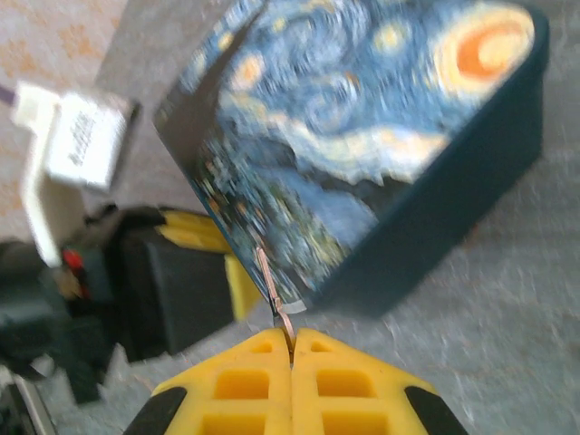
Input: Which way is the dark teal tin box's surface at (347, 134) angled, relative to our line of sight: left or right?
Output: left
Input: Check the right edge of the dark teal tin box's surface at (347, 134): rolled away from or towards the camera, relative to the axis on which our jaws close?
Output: towards the camera
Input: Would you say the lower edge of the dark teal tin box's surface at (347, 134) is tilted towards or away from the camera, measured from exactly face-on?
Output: towards the camera
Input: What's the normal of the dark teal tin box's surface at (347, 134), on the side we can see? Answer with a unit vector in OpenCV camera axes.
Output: (-0.59, -0.27, -0.77)
